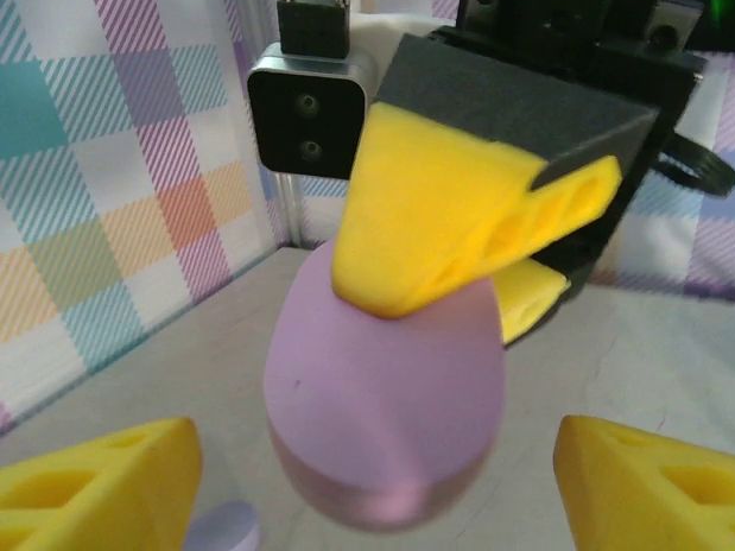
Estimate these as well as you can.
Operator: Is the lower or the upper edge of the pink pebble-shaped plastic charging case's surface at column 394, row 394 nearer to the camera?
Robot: The lower edge
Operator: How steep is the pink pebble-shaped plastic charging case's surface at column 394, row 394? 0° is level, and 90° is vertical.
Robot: 27 deg
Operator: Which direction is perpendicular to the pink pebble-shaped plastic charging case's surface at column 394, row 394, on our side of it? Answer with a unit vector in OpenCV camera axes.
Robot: x=-0.02, y=-0.60, z=-0.80
